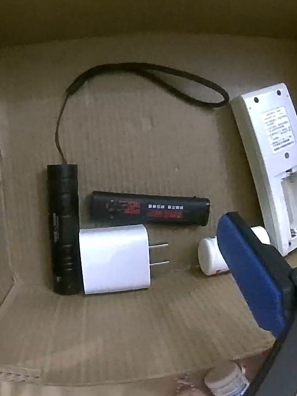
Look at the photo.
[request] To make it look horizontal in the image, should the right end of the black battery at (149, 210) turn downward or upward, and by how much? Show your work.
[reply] Ends: right (209, 212); left (89, 206)
Result: turn it upward by 3 degrees
